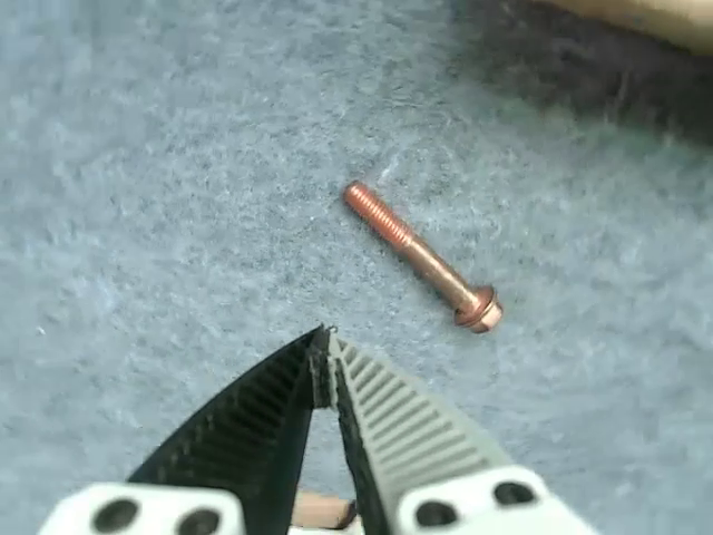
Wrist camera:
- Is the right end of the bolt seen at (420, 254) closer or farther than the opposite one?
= farther
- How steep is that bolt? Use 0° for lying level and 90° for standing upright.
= 3 deg
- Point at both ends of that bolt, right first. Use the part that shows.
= (493, 326) and (349, 185)
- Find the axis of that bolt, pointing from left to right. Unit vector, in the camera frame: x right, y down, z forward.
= (0.72, 0.66, 0.22)
